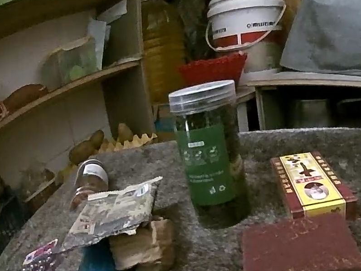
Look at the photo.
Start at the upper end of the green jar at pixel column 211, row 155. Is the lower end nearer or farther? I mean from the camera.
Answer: farther
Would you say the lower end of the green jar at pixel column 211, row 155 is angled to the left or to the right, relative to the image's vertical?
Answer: right
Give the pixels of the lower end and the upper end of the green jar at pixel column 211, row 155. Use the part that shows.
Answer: column 227, row 226 and column 201, row 84
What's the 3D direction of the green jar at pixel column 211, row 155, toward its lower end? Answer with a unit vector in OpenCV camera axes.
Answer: x=0.23, y=0.96, z=0.17
